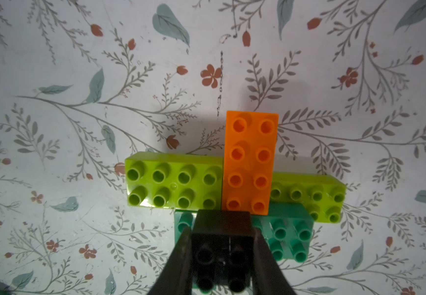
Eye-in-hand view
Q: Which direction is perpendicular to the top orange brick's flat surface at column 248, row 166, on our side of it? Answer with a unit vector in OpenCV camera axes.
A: (-0.04, 0.18, -0.98)
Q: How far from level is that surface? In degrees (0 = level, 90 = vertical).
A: 3°
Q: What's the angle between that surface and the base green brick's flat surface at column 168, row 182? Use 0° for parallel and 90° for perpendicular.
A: 3°
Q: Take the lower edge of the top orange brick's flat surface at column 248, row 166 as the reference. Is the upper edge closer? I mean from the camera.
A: yes
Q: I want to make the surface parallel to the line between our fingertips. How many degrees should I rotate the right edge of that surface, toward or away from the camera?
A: turn it 1° toward the camera
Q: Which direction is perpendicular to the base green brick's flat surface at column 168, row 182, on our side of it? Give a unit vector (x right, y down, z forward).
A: (-0.06, 0.14, -0.99)
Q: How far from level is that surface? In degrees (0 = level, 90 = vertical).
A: 5°
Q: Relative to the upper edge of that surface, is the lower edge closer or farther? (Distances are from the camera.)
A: farther
